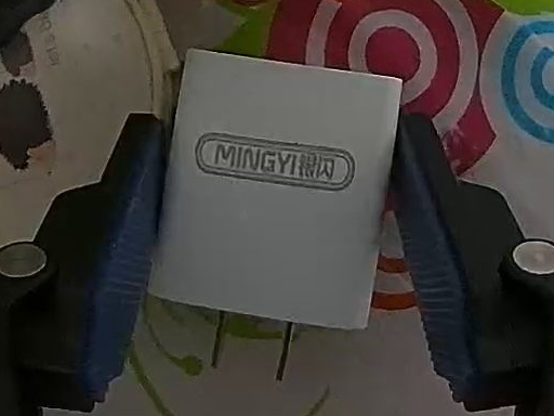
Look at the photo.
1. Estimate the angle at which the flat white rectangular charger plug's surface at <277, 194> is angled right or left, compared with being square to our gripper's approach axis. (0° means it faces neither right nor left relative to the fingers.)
Left by 7 deg.
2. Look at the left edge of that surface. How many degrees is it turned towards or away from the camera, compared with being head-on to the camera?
Away by 6 deg.
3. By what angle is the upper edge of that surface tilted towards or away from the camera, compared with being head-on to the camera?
Towards by 7 deg.
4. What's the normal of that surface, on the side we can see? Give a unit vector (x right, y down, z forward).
[-0.10, 0.14, -0.98]
